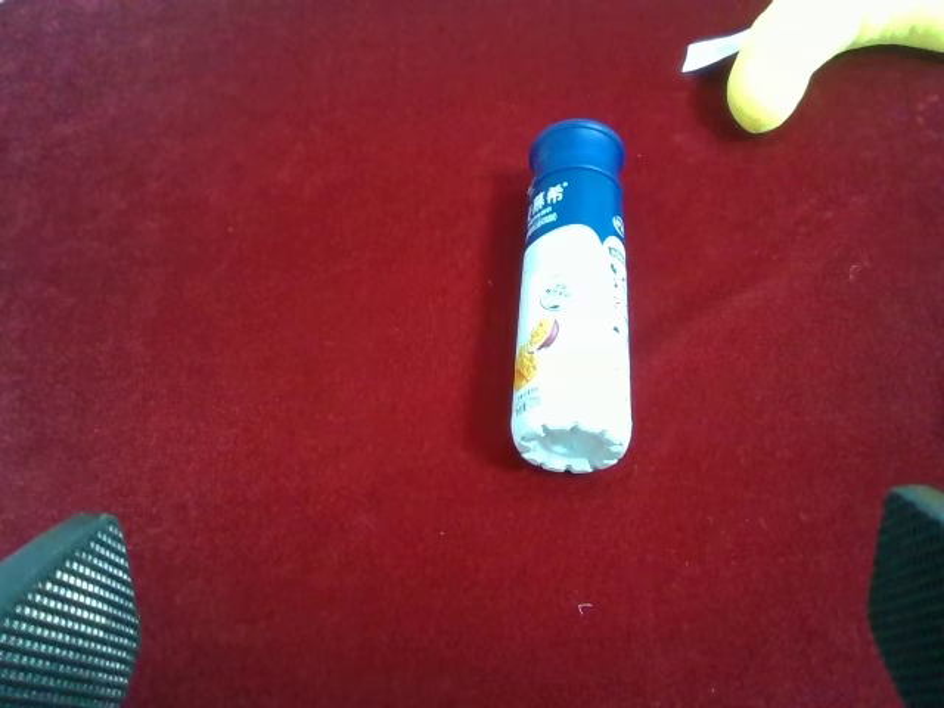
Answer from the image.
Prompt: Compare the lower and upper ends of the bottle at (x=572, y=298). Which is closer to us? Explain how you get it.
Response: Ends: upper (x=579, y=120); lower (x=566, y=470)
Axis, lower to upper (right, down, forward): (0.09, -0.81, 0.58)
Result: lower

